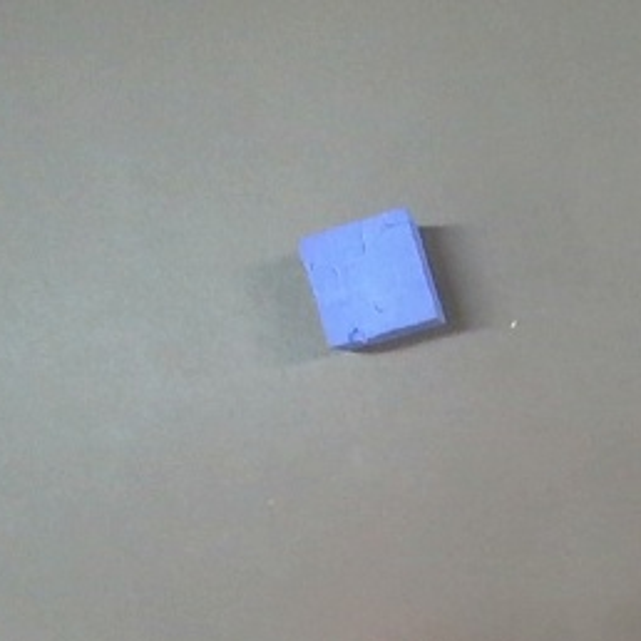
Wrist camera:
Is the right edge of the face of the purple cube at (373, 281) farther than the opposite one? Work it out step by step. Normal (right, down, forward): x=-0.21, y=-0.03, z=-0.98
Result: no
